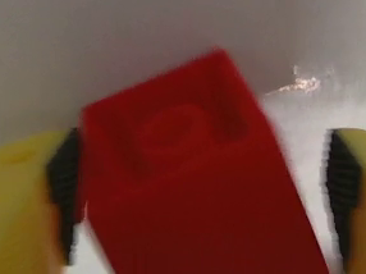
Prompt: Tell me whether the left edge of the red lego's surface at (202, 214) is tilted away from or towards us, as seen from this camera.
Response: Towards.

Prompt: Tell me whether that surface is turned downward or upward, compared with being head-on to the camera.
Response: Down.

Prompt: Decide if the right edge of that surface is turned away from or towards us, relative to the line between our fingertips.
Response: Away.

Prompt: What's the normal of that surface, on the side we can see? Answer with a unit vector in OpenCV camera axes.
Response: x=0.18, y=0.52, z=-0.84

